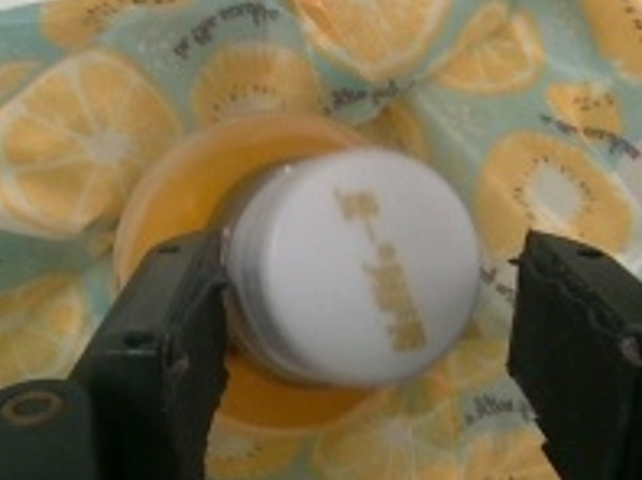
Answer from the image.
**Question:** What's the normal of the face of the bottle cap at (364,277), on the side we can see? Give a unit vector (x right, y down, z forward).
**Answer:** (0.21, -0.04, -0.98)

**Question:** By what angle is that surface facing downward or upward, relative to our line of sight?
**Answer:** 0 degrees

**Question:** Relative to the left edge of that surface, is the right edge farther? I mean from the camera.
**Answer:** yes

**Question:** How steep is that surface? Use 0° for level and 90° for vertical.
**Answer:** 5 degrees

